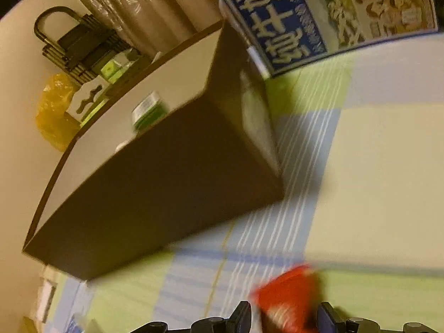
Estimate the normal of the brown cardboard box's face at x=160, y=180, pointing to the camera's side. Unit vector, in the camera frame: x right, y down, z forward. (-0.01, 0.69, -0.72)
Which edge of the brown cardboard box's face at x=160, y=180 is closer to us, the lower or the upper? Upper.
